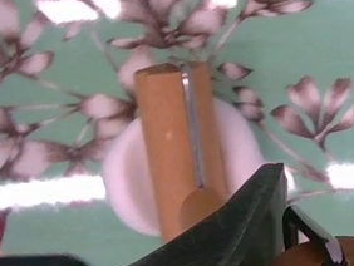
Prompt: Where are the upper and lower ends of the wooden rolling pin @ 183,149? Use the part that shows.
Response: 172,63 and 195,236

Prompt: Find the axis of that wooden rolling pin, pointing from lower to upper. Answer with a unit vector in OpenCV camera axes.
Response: (-0.13, -0.95, -0.27)

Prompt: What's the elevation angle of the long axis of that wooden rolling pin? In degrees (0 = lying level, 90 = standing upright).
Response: 1°

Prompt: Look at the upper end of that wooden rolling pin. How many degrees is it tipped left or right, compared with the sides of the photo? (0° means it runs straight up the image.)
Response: left by 8°

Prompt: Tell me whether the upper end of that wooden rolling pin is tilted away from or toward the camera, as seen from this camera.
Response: toward

